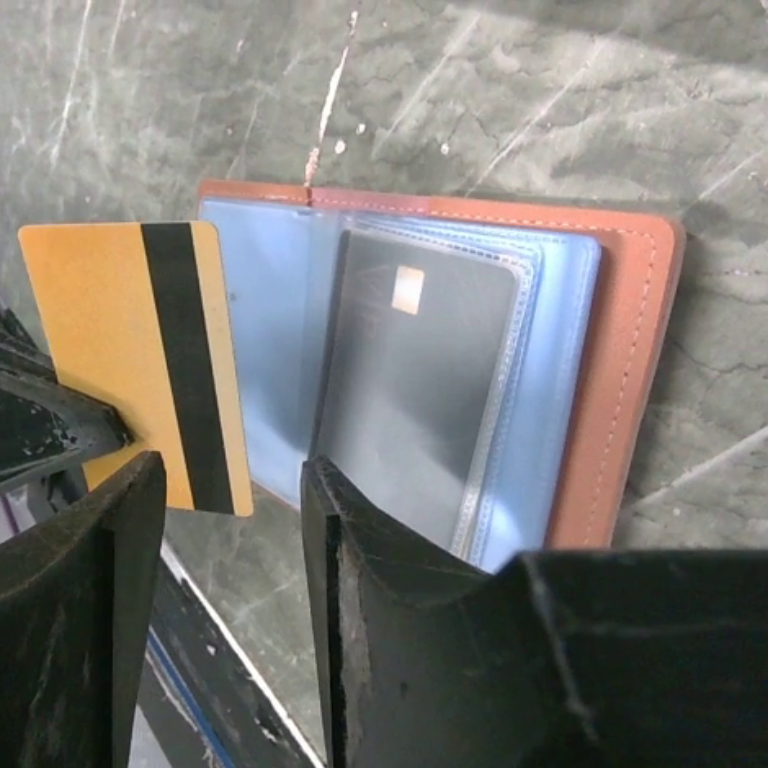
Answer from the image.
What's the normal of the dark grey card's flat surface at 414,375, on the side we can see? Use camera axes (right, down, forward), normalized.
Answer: x=-0.66, y=0.13, z=-0.74
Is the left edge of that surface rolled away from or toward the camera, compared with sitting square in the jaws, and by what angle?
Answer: Away by 52 deg
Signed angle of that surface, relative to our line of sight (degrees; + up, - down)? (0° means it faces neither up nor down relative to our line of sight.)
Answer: -9
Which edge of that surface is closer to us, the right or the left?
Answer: Right
